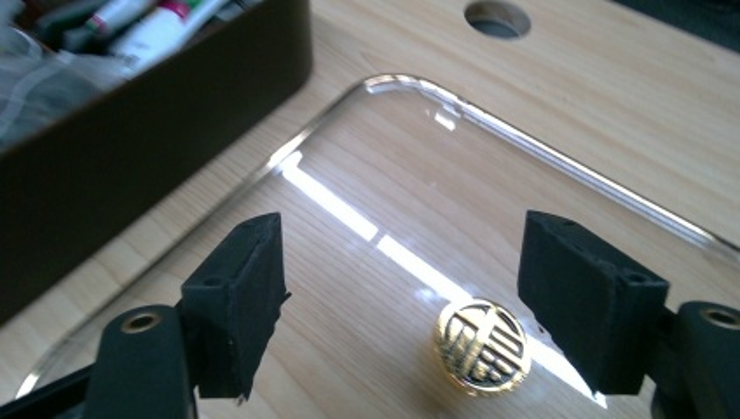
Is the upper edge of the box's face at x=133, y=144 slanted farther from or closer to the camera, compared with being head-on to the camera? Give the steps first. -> Normal (right, down, forward): [0.81, 0.54, -0.25]
Result: closer to the camera
